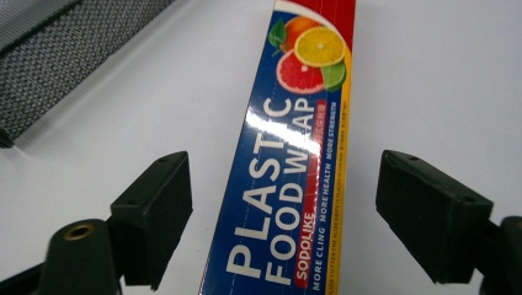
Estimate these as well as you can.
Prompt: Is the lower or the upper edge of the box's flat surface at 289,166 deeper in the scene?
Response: Upper.

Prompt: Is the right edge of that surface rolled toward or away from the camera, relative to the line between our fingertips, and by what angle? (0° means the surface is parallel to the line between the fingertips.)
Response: 7° toward.

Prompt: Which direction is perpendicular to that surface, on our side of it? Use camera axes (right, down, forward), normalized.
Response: [-0.11, -0.47, -0.87]

